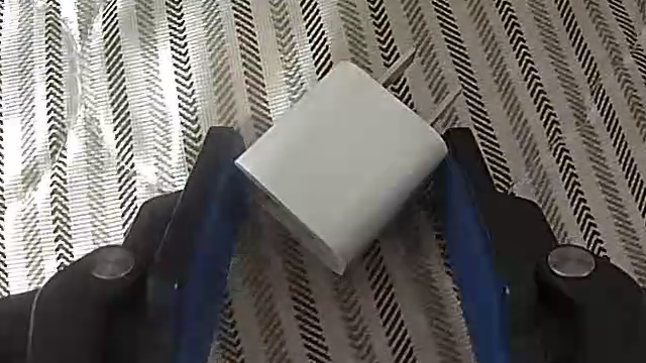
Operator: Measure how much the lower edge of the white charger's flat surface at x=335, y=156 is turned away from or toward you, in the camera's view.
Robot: 15 degrees toward me
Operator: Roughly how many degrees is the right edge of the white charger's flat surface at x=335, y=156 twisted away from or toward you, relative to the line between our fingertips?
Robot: 3 degrees away from me
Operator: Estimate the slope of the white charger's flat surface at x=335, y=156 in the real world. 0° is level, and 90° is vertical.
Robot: 1 degree
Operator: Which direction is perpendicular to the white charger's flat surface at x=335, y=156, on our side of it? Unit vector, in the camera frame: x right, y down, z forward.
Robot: x=0.04, y=-0.22, z=-0.98
